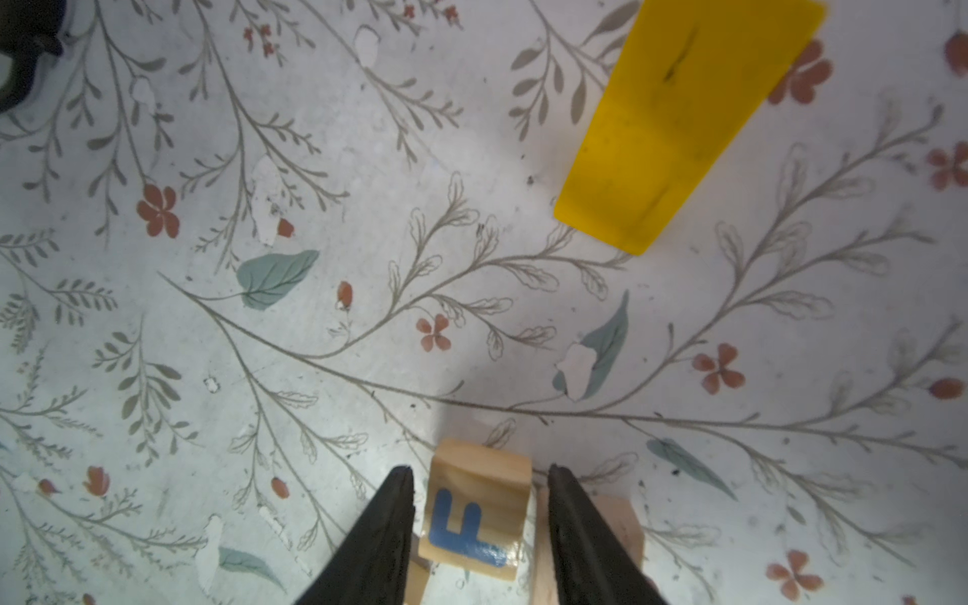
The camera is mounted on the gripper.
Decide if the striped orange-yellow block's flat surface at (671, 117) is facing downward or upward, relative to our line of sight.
down
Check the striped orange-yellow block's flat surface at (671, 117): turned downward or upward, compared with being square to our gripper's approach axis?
down
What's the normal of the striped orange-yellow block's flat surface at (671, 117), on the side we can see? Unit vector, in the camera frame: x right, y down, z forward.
(-0.38, 0.69, -0.61)
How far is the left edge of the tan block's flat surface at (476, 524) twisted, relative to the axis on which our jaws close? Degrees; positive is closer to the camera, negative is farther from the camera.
-9
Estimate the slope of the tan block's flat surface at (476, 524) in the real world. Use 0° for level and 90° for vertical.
0 degrees
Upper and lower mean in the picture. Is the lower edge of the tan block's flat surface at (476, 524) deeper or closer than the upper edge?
deeper
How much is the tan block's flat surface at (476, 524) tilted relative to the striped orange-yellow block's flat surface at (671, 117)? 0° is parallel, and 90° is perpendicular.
44 degrees
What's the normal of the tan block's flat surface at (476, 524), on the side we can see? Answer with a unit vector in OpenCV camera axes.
(-0.13, 0.10, -0.99)
